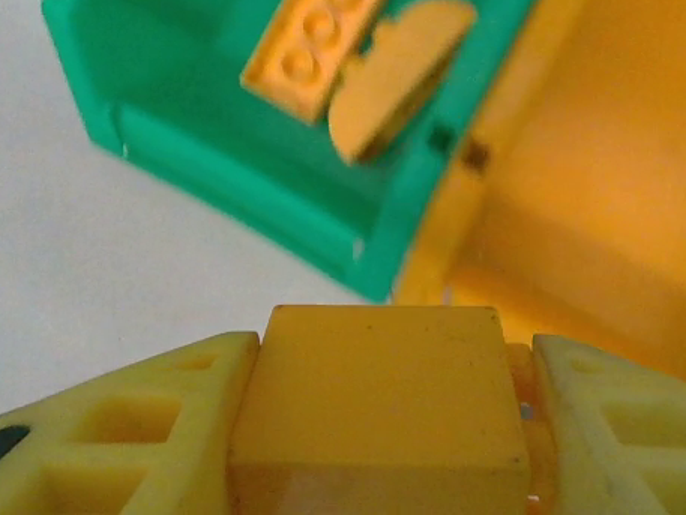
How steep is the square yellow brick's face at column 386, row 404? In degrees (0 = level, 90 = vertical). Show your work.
Normal (right, down, forward): (-0.03, -0.83, -0.56)
Up: (-0.24, 0.13, -0.96)
Result: 64 degrees.
